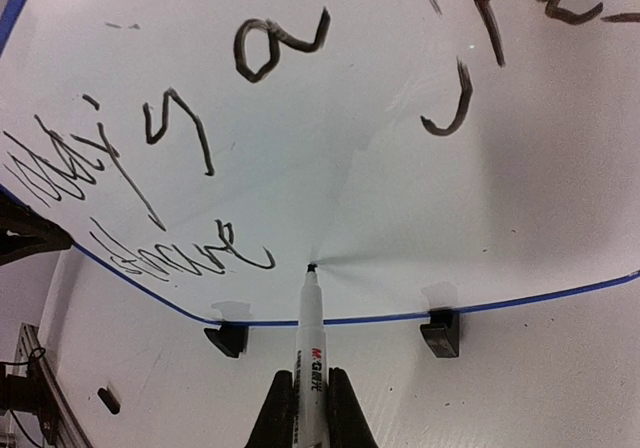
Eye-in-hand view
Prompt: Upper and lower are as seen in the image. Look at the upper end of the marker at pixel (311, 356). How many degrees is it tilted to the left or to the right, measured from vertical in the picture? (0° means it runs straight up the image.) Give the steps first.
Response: Ends: upper (312, 264); lower (310, 447)
Result: 0°

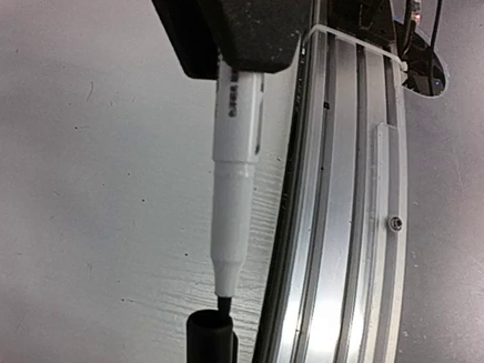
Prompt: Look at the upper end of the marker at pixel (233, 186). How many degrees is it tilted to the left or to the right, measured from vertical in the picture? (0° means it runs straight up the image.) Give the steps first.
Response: Ends: upper (241, 61); lower (223, 311)
Result: 4° right

